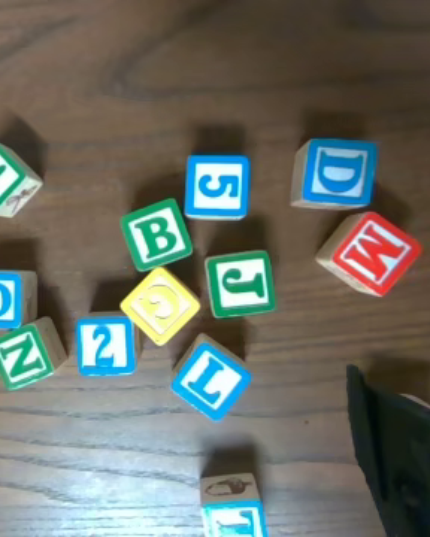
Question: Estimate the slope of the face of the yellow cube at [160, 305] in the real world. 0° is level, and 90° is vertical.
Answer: 1 deg.

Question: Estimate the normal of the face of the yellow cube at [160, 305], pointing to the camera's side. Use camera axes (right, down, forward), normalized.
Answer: [0.05, 0.04, -1.00]

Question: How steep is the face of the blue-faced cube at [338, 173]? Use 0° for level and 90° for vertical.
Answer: 0 deg.

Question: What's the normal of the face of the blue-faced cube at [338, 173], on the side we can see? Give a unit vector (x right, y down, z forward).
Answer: [0.05, 0.03, -1.00]

